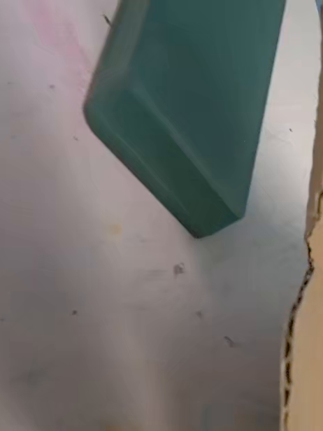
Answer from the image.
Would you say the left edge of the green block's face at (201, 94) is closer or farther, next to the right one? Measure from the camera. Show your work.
Normal (right, down, forward): x=0.68, y=-0.32, z=-0.66
Result: Closer.

